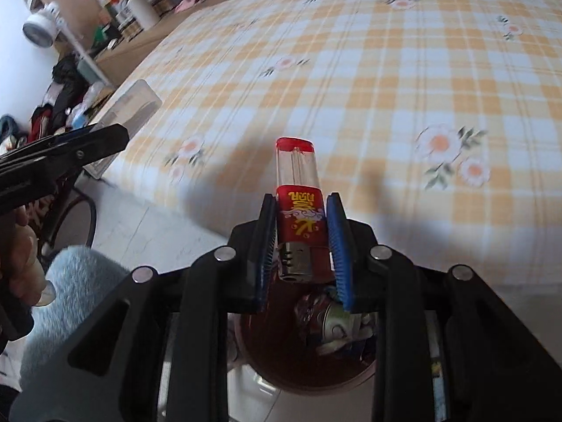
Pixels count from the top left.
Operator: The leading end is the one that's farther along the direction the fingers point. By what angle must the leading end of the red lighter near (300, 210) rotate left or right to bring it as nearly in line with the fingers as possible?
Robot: Turn it 5 degrees right
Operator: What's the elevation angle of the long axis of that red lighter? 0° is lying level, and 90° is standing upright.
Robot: 6 degrees
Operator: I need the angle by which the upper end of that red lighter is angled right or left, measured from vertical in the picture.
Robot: 5 degrees left
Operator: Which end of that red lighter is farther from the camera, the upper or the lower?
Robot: The upper end
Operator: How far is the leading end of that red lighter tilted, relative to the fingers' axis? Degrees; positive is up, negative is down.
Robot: 26
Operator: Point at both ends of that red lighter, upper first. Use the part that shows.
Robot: (294, 136) and (308, 284)
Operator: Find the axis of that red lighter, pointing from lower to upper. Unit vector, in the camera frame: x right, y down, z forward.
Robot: [-0.03, -0.84, 0.55]
